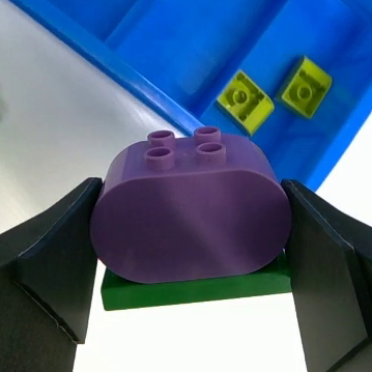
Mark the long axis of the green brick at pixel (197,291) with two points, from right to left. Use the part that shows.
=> (291,283) and (102,298)
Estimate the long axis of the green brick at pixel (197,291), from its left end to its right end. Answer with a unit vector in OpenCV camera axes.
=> (0.99, -0.08, -0.07)
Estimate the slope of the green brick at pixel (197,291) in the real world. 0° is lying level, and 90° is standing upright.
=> 14°
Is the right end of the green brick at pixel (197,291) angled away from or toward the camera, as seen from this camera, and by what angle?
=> 4° toward
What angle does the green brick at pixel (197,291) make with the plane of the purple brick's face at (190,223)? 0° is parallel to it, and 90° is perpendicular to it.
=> 2°
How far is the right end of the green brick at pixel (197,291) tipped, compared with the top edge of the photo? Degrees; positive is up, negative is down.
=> 4
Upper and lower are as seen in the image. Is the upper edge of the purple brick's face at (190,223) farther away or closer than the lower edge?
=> closer
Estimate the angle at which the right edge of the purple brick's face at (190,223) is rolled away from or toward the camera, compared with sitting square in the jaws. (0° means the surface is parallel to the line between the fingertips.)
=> 2° away
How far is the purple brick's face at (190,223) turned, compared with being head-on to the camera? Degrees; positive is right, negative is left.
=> 1
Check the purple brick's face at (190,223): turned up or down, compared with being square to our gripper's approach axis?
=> up
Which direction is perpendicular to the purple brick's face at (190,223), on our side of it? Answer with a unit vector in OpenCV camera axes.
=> (0.01, 0.41, -0.91)
